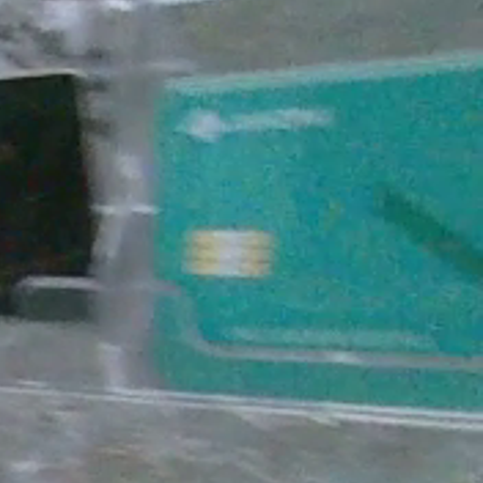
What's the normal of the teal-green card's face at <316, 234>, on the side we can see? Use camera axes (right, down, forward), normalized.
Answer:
(-0.19, 0.47, -0.86)
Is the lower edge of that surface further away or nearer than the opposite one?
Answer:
further away
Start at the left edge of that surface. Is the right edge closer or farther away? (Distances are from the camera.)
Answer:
closer
